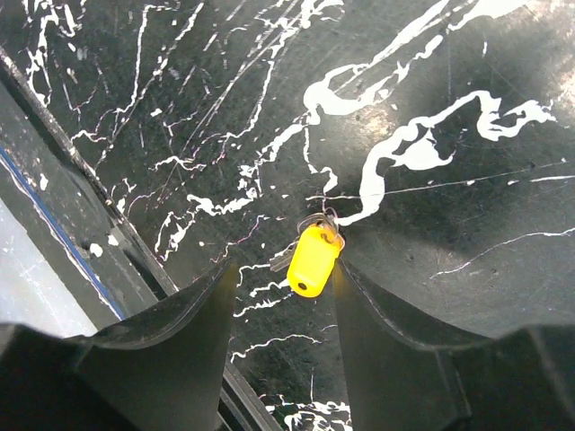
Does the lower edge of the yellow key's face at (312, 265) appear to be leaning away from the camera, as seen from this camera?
yes

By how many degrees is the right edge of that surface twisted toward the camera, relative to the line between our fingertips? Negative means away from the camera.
27

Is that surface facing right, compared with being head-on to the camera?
no

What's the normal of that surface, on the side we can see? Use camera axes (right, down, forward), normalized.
x=-0.45, y=0.44, z=-0.77

